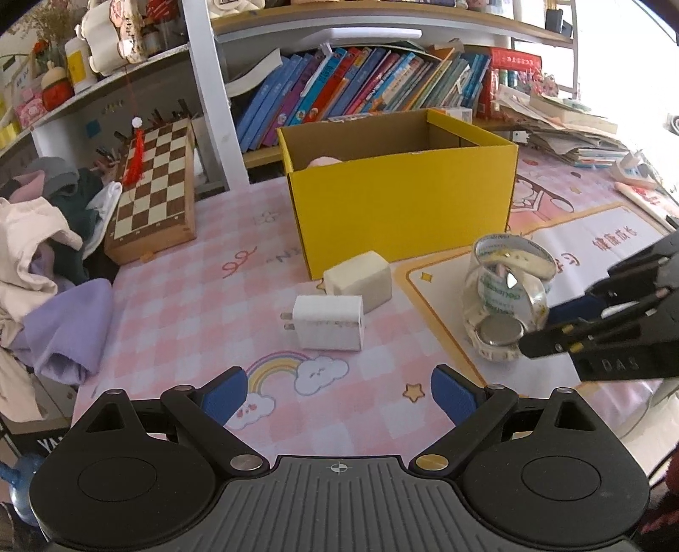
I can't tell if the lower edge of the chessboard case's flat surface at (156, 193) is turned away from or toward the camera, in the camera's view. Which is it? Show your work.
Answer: Normal (right, down, forward): [0.02, -0.44, -0.90]
Result: Toward.
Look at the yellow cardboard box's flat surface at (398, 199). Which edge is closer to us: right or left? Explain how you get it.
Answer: Normal (right, down, forward): [0.22, 0.61, -0.76]
Result: Left.
